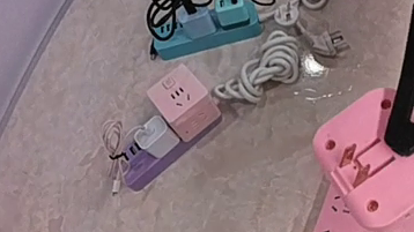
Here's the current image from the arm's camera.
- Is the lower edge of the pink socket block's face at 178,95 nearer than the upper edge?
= Yes.
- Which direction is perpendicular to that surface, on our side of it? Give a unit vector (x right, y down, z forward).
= [-0.27, -0.41, -0.87]
